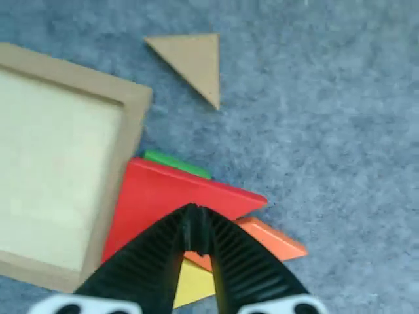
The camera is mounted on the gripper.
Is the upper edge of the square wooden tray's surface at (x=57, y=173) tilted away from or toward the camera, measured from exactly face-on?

toward

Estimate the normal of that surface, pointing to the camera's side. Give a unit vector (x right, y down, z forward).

(-0.06, 0.22, -0.97)

